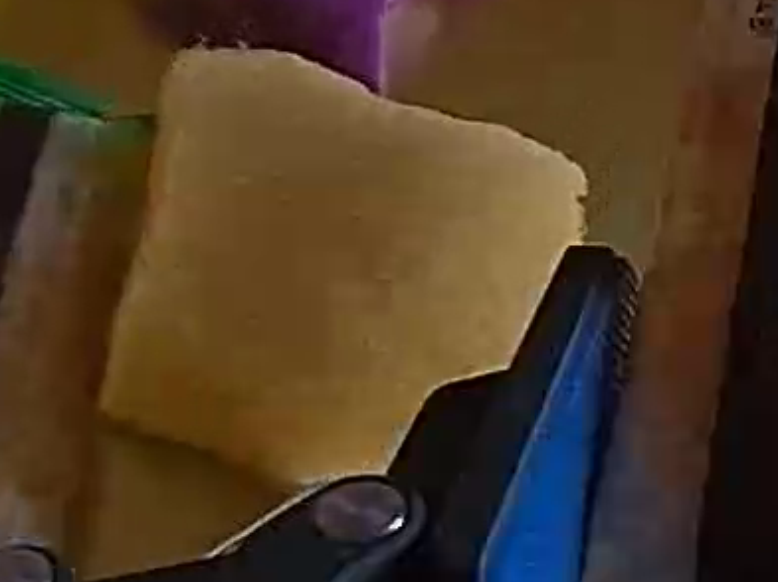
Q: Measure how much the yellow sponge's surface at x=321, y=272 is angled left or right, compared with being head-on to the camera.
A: 2° right
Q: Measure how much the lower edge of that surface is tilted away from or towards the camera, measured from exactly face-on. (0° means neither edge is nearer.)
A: 12° towards the camera
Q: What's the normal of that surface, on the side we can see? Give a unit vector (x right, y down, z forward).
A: (0.09, -0.19, -0.98)
